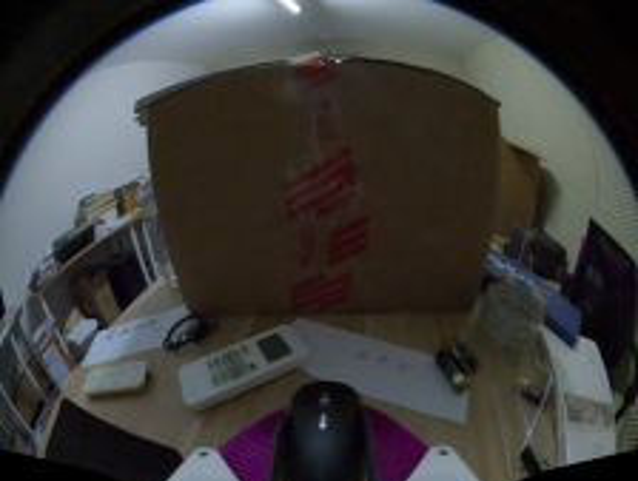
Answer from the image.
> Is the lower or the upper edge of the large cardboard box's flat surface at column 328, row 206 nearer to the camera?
upper
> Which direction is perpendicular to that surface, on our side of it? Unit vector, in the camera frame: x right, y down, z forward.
x=-0.02, y=0.36, z=-0.93
